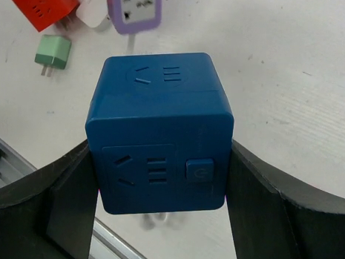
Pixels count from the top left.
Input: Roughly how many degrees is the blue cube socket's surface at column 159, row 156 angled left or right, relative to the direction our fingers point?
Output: Right by 2°
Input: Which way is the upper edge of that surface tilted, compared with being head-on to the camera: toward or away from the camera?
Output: Toward the camera
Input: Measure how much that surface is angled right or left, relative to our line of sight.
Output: Right by 1°
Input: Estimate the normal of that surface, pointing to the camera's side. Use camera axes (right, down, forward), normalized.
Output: (0.05, 0.56, -0.83)
